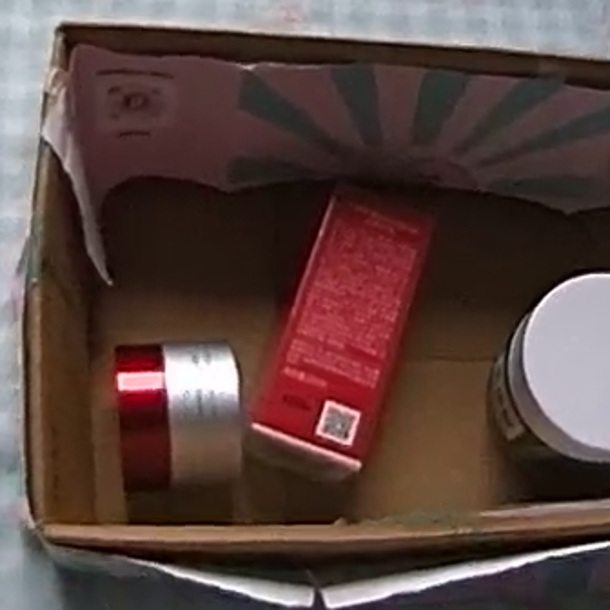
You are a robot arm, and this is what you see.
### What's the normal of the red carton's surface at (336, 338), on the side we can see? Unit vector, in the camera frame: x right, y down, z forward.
[0.22, -0.33, -0.92]

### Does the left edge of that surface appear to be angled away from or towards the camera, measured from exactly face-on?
towards

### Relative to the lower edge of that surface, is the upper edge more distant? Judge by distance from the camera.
yep

